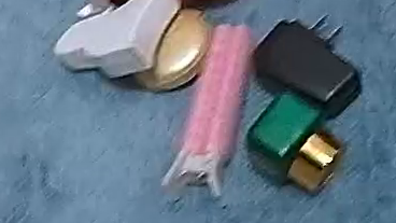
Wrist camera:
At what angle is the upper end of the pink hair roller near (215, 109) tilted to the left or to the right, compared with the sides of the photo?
Right by 15°

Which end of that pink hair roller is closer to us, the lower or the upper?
Lower

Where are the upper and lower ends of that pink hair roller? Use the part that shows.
(239, 24) and (192, 194)

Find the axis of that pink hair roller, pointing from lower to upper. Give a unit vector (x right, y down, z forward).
(0.25, -0.87, 0.43)

